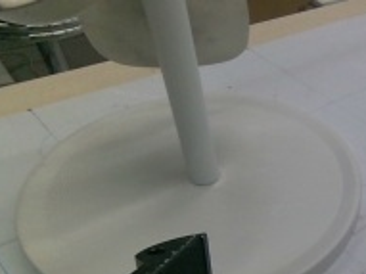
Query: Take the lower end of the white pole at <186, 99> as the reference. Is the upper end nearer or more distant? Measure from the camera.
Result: Nearer.
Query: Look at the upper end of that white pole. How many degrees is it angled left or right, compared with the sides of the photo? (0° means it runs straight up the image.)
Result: Left by 12°.
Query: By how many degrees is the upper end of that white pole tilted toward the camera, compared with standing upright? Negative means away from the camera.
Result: -3
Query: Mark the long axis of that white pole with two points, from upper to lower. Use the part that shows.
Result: <165, 0> and <205, 185>
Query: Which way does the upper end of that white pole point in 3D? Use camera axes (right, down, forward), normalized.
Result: (-0.16, -0.84, -0.52)
